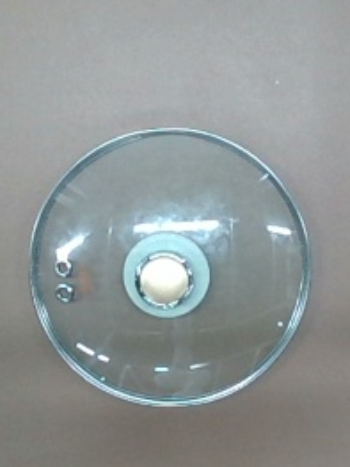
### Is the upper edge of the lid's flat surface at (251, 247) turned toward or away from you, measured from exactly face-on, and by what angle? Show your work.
Normal (right, down, forward): x=-0.04, y=0.06, z=-1.00
Result: 5° toward.

